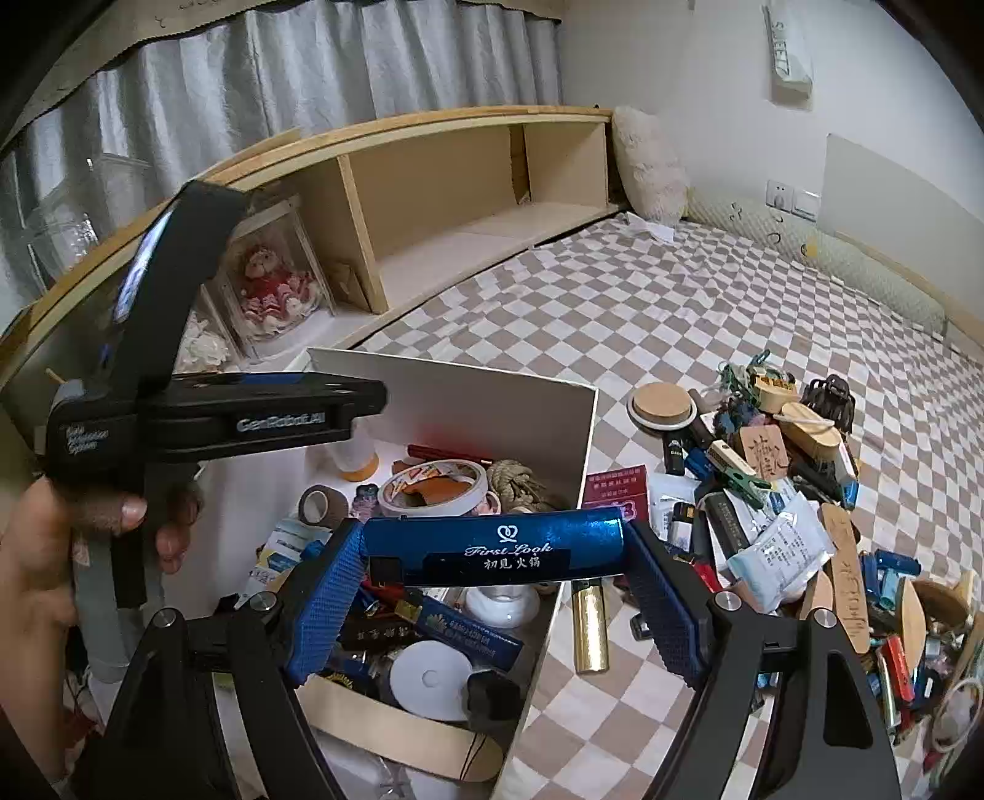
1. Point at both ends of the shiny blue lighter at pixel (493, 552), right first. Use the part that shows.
(623, 539) and (363, 554)
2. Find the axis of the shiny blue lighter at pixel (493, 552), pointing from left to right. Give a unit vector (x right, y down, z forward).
x=1.00, y=-0.05, z=0.03
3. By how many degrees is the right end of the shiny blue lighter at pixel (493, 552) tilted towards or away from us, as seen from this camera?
1 degree away.
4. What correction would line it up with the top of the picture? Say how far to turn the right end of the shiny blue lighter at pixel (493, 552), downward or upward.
Turn it 3 degrees down.
